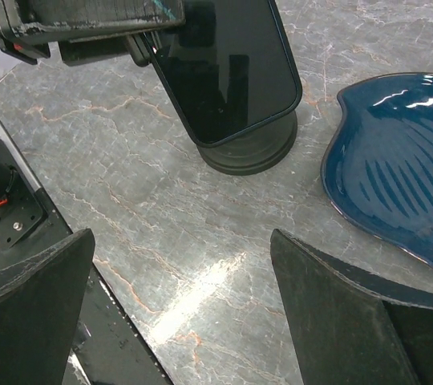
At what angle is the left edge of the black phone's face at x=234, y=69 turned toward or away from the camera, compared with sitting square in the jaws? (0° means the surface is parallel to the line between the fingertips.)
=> 4 degrees away from the camera
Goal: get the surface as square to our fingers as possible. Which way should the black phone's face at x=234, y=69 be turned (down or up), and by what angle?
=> turn it 22 degrees down
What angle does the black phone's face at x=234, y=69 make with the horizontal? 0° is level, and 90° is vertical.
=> 53 degrees
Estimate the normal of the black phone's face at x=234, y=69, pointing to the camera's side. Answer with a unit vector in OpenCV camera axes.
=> (0.02, 0.45, -0.89)
